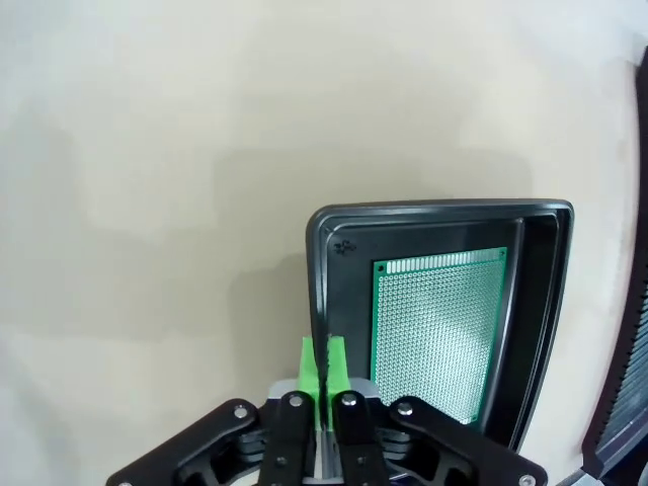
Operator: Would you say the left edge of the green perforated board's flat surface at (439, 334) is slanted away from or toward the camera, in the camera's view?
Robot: toward
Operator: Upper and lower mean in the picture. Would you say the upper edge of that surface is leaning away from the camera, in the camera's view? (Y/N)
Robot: N
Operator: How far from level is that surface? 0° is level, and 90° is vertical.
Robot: 3°
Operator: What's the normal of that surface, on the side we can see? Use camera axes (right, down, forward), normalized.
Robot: x=0.22, y=0.22, z=-0.95
